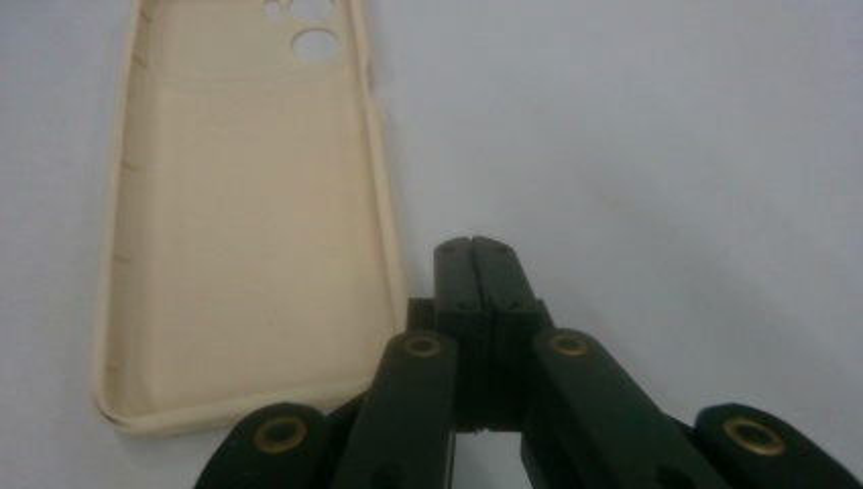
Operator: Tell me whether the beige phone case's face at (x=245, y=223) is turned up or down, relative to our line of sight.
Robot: Up
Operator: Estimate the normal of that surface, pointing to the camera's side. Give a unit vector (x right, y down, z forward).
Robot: [0.03, -0.37, -0.93]
